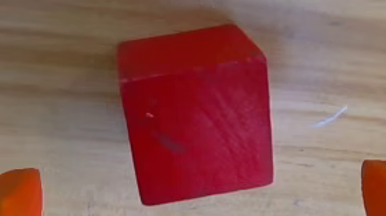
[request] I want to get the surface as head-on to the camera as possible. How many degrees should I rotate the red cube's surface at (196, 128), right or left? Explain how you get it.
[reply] Normal (right, down, forward): [0.14, 0.36, -0.92]
Result: Turn it left by 9 degrees
